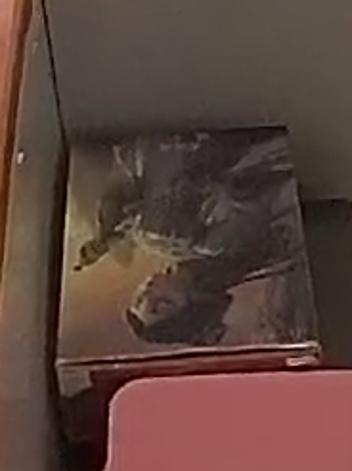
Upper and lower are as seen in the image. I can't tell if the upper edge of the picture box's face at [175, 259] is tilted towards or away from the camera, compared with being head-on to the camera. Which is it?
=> Away from the camera.
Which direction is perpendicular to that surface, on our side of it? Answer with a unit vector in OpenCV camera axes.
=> [-0.08, -0.79, -0.61]
